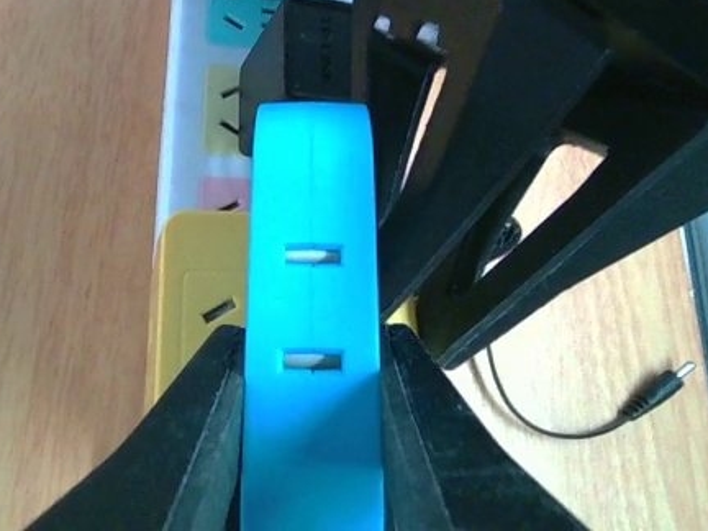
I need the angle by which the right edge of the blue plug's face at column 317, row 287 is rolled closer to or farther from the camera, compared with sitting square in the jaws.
farther from the camera by 2 degrees

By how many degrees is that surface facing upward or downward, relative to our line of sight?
upward by 7 degrees

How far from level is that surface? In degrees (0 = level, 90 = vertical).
13 degrees

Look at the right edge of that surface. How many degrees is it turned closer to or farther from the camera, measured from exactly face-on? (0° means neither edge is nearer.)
farther from the camera by 2 degrees

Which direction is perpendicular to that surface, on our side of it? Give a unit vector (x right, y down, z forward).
[0.09, -0.16, -0.98]

